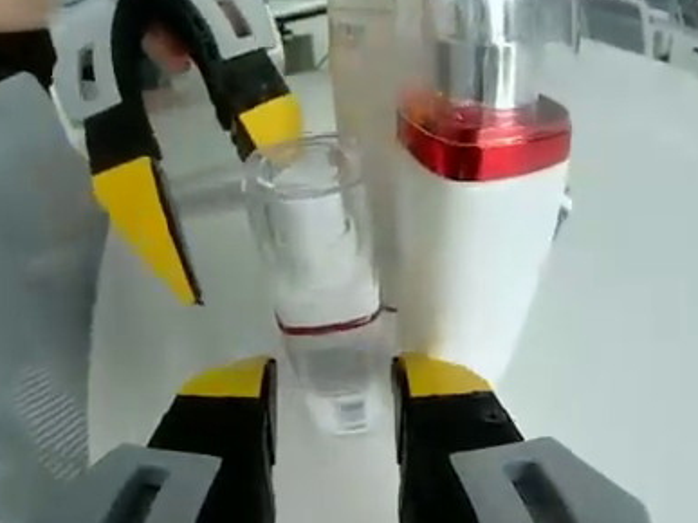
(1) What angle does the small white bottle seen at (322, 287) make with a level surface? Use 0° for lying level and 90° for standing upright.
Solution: 79°.
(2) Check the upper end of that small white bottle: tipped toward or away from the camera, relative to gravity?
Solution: Away.
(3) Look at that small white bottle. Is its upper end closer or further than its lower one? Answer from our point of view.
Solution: Closer.
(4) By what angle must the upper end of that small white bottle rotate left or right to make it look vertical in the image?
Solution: Turn it 10° right.
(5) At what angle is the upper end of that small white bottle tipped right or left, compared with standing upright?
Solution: 1° right.
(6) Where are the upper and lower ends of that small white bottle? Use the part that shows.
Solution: (298, 138) and (350, 433)
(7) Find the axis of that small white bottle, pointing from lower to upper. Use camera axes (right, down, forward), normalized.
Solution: [-0.11, -0.85, -0.51]
